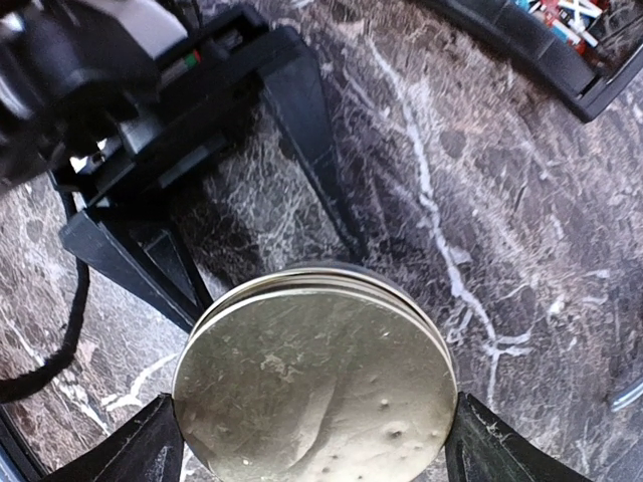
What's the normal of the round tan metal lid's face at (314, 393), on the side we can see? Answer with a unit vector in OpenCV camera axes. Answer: x=-0.01, y=0.10, z=-0.99
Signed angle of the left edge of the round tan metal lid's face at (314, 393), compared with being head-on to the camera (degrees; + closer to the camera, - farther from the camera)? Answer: -2
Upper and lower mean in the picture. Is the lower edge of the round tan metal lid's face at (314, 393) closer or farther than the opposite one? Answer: farther
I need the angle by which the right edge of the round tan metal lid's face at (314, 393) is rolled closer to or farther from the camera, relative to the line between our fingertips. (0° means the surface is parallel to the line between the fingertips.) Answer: closer by 2°
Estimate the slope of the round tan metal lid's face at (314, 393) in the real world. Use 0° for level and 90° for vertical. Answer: 5°
